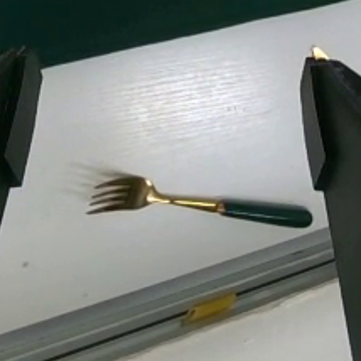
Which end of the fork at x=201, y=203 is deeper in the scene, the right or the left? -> Right
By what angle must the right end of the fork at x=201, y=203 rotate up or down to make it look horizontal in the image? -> Turn it 8° up
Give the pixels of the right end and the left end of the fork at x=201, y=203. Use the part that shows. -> x=311, y=220 and x=92, y=187
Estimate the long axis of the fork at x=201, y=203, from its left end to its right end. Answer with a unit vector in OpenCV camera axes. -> [0.88, 0.14, 0.46]
